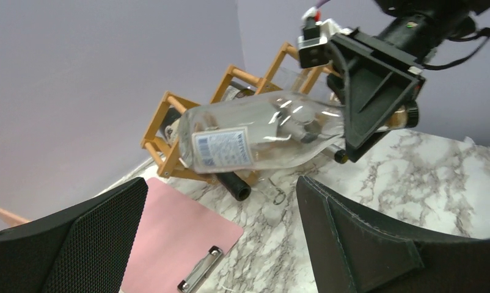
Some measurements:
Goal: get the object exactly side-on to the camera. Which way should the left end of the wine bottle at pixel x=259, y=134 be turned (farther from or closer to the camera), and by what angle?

Turn it 6° closer to the camera.

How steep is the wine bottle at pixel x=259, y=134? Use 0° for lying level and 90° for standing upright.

0°.

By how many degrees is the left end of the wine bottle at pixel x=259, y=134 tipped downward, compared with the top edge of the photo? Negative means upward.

5

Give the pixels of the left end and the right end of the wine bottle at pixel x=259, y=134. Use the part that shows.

x=178, y=141 and x=344, y=126

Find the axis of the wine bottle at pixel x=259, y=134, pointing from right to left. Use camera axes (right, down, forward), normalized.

(-0.99, 0.08, 0.14)

